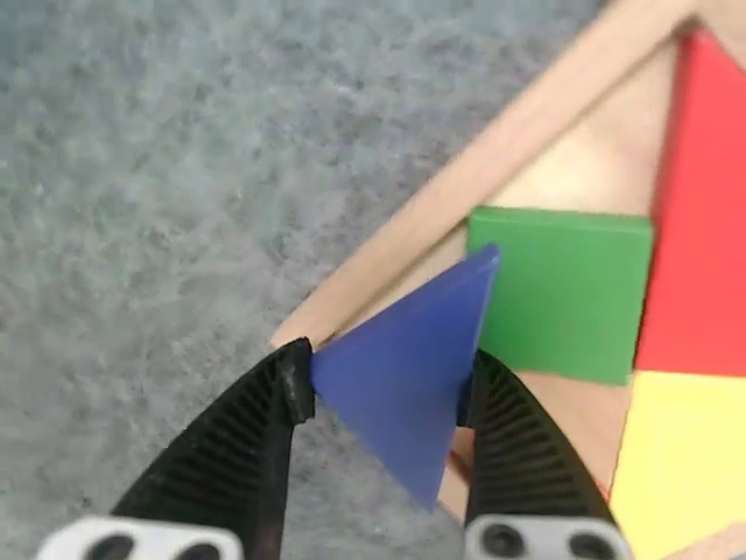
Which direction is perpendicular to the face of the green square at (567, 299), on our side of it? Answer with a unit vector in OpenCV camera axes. x=-0.19, y=0.36, z=-0.91
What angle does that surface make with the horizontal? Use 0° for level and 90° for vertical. 2 deg
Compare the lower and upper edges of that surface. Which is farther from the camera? the lower edge
